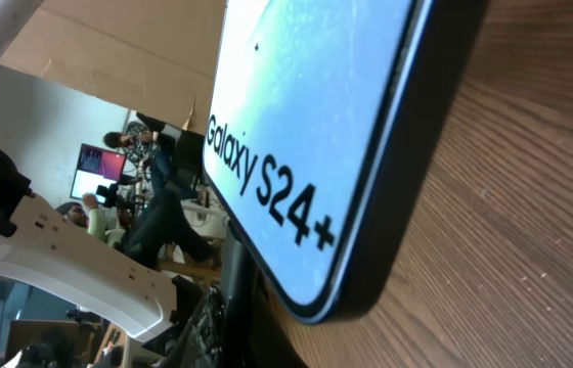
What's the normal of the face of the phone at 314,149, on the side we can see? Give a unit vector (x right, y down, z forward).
(-0.87, -0.10, -0.49)
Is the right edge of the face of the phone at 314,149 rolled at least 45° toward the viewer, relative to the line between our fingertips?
yep
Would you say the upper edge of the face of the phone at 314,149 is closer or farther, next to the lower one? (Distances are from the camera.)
farther
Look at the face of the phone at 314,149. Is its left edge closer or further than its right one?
further
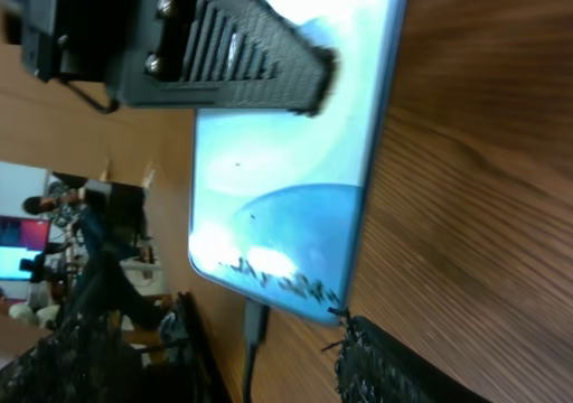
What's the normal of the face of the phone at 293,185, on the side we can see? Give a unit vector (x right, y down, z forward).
(-0.47, 0.19, -0.86)
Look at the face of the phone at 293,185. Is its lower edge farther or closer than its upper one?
farther
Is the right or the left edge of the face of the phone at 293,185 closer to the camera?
the right edge
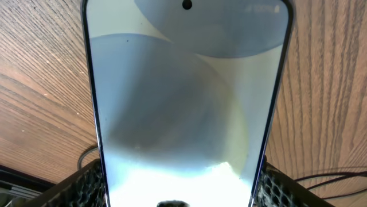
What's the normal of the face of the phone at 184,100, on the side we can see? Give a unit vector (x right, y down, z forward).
(-0.03, 0.37, -0.93)
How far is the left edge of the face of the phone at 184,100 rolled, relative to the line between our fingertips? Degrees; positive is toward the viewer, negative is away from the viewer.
-1
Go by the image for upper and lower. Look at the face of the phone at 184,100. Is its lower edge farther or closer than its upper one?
farther
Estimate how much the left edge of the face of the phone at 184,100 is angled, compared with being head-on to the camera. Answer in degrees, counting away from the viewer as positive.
2
